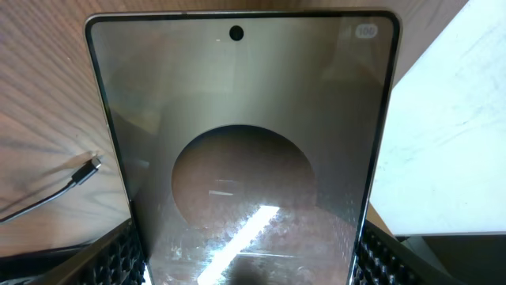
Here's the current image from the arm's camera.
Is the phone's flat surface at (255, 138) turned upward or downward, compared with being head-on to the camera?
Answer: downward
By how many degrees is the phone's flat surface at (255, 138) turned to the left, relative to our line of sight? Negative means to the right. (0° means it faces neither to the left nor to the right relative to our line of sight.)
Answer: 3
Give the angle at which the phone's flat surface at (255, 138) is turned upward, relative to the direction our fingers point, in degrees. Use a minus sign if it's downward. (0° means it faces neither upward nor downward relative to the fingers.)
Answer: 5
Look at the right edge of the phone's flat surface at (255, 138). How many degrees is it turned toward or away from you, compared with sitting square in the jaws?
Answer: 3 deg toward me
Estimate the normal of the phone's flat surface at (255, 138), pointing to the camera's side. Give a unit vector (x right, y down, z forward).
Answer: x=-0.06, y=0.35, z=-0.93
